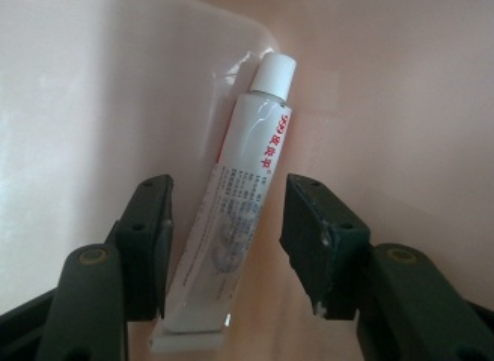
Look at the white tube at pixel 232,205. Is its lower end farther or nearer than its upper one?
Farther.

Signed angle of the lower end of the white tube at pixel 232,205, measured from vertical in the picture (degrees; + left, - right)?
19

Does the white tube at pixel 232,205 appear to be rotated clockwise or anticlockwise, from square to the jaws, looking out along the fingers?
Clockwise.

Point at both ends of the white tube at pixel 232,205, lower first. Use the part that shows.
178,360 and 283,55

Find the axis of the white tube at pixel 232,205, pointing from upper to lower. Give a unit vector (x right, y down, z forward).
x=-0.32, y=0.94, z=0.10

